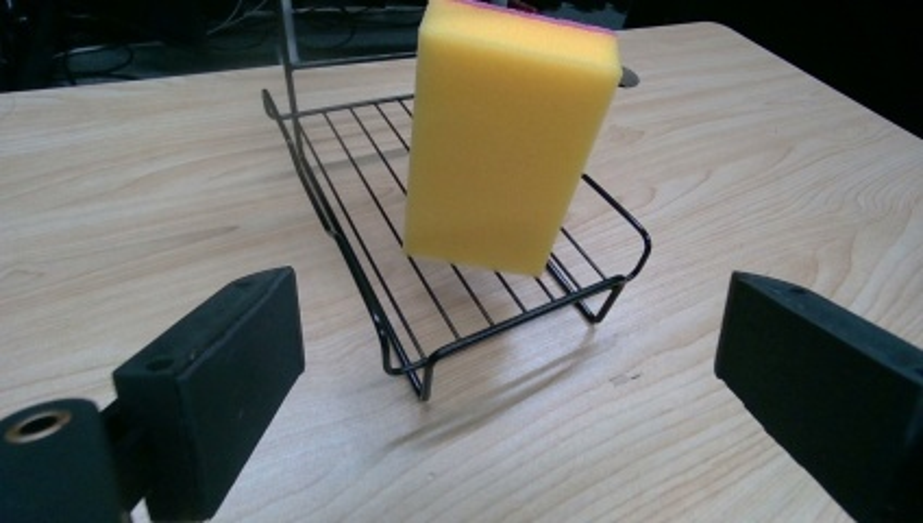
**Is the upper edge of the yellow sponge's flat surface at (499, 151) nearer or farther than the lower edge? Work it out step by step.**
Normal (right, down, forward): (-0.09, 0.71, -0.70)
Result: nearer

